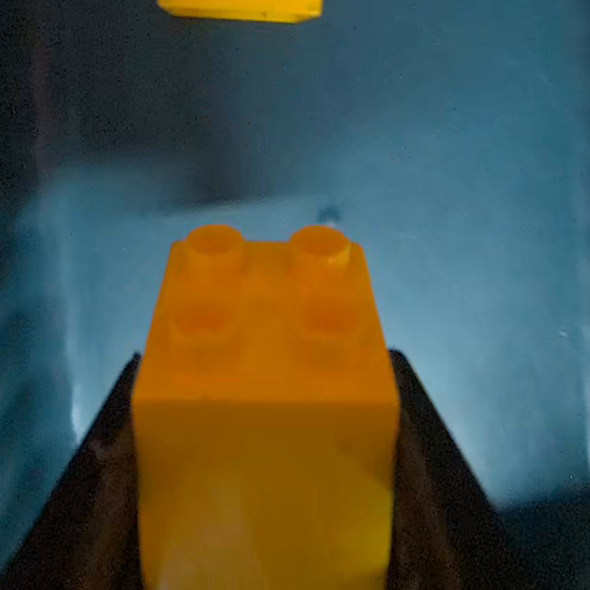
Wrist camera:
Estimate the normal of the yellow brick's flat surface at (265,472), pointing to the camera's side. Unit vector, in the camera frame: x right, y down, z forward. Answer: (0.06, 0.50, -0.86)
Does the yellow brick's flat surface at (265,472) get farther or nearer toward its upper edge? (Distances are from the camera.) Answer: Nearer
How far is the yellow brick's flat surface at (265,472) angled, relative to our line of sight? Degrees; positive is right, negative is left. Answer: 1
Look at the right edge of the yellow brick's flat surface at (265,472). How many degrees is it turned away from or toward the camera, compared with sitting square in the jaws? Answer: 0°
